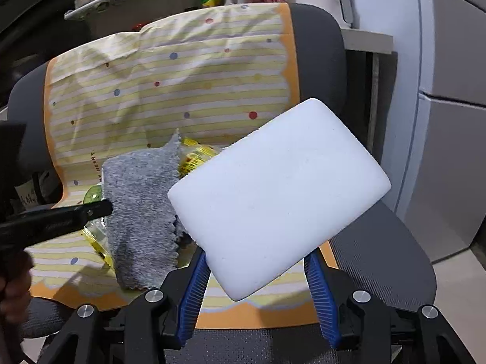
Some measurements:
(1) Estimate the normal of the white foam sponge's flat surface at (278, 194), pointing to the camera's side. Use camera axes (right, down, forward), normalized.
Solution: [-0.13, -0.32, -0.94]
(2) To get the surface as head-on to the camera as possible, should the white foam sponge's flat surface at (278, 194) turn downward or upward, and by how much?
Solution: turn it down by 16°
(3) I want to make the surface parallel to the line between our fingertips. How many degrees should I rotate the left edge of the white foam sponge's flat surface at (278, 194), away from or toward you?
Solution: turn it toward me by 4°
